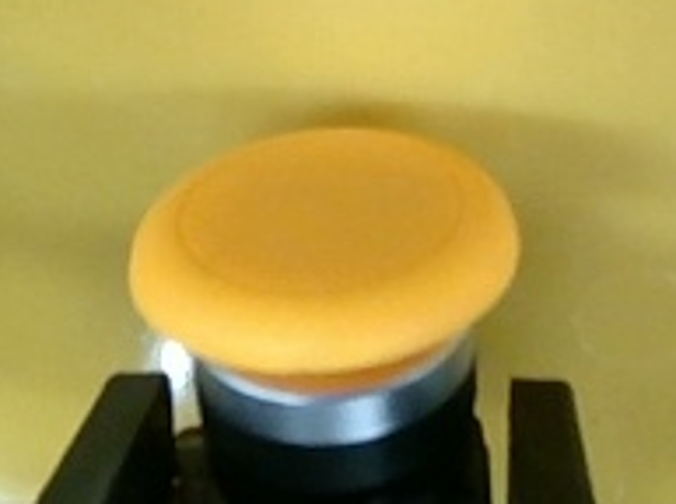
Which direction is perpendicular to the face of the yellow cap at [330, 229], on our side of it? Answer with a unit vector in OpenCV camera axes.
[-0.09, -0.77, -0.63]
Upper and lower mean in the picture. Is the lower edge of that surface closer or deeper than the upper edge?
closer
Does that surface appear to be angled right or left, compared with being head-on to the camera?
left
